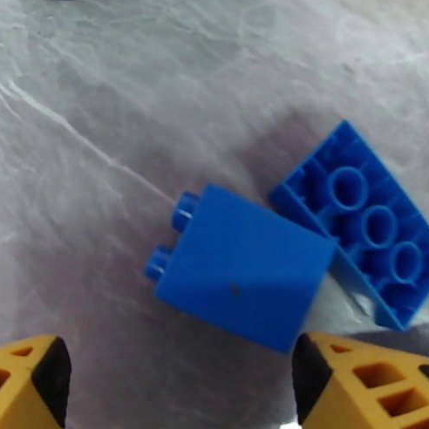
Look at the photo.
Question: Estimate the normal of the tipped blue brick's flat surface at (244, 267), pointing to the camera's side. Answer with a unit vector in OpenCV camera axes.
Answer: [0.09, -0.12, -0.99]

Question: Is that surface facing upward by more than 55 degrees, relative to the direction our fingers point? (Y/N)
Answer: N

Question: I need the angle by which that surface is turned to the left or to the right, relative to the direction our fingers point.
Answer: 0 degrees.

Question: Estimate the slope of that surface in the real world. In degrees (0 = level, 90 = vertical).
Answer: 1 degree.

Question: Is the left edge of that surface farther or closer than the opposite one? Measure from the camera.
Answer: Closer.

